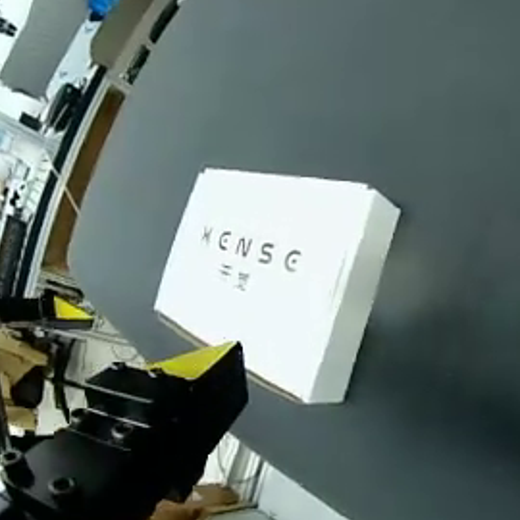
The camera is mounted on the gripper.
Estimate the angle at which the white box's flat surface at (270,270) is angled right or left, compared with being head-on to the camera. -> 44° left.
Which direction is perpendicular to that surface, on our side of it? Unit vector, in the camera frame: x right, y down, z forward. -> (-0.69, -0.24, -0.68)
